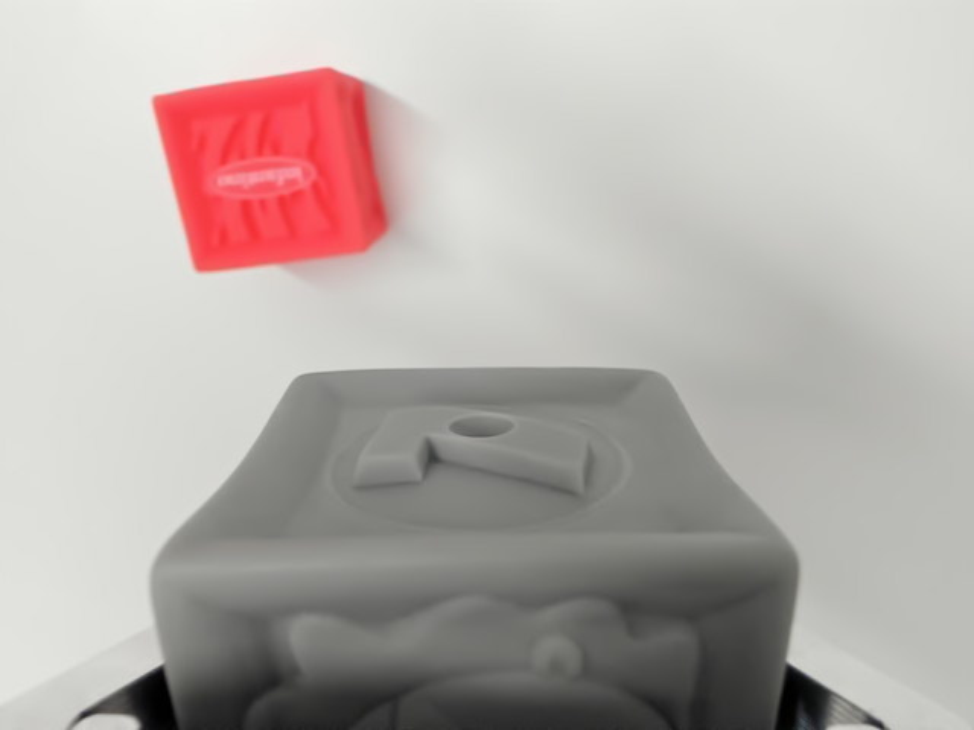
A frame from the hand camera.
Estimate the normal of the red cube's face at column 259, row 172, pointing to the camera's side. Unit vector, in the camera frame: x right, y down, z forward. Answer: [-0.02, 0.25, -0.97]
